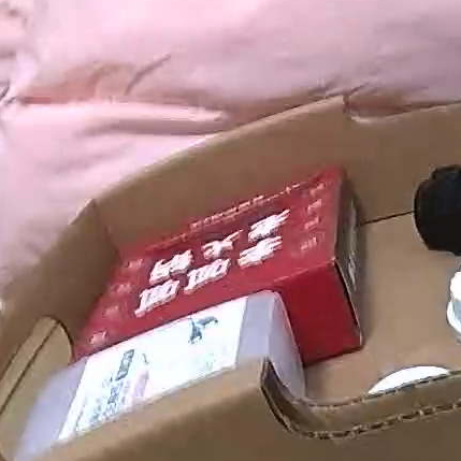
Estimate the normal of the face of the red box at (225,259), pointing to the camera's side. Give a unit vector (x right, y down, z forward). x=-0.39, y=-0.86, z=-0.33
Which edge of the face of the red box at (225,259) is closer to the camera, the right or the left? right
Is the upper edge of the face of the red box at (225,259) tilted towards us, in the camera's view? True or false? false
